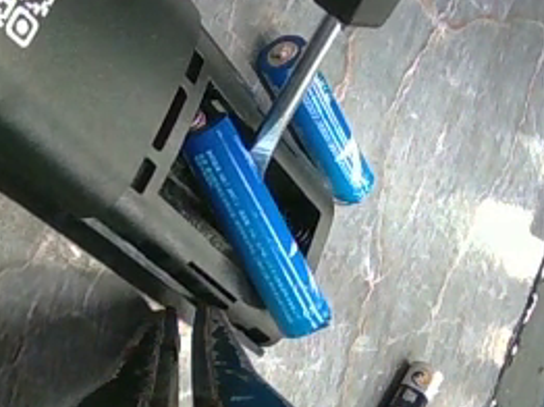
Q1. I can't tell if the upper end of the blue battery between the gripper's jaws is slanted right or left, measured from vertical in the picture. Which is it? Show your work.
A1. Ends: upper 203,119; lower 309,333
Result: Left.

